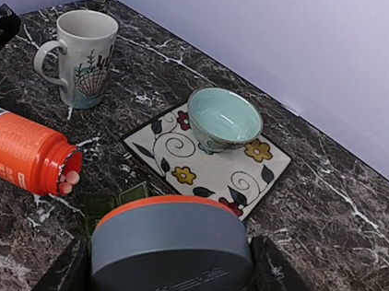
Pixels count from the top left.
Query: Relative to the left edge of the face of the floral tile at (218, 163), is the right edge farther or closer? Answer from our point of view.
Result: Farther.
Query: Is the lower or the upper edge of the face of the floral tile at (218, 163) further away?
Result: The upper edge.
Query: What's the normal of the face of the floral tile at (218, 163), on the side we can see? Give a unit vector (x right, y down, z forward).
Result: (0.27, -0.66, -0.70)
